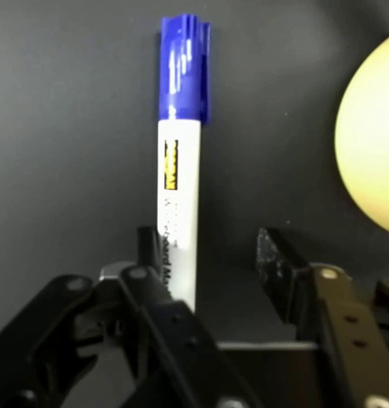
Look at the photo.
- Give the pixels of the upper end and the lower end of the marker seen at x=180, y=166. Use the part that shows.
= x=186, y=14 and x=174, y=309
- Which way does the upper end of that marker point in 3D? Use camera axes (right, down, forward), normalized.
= [0.04, -0.99, -0.11]
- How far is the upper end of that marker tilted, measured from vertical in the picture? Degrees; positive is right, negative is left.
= 2
